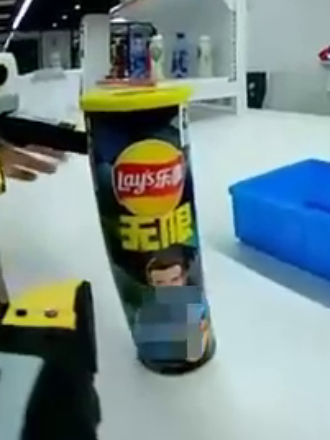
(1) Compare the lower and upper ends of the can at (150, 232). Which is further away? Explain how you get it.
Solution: Ends: upper (134, 87); lower (184, 372)
Axis, lower to upper (right, down, forward): [-0.11, -0.89, -0.45]
Result: Lower
